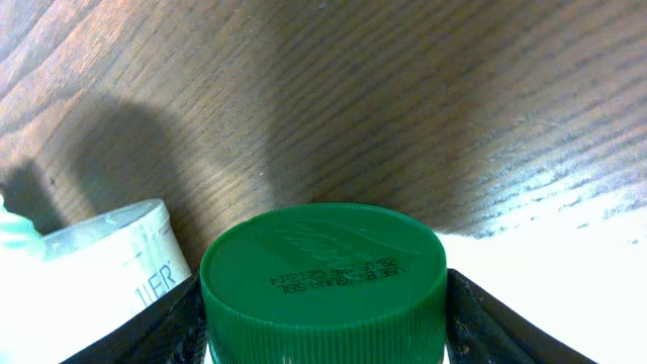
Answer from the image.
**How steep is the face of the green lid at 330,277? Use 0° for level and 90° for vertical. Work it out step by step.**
Normal (right, down, forward): [-0.04, -0.92, -0.38]
Up: [-0.32, 0.30, -0.90]
Result: 85 deg

